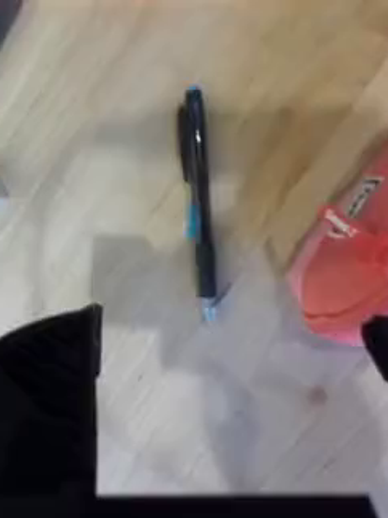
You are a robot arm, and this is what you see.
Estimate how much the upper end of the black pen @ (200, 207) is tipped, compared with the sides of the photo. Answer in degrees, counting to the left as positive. 6
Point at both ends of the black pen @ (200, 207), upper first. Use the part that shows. (188, 87) and (211, 321)
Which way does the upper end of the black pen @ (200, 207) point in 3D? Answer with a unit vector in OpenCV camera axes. x=-0.10, y=-0.99, z=0.01
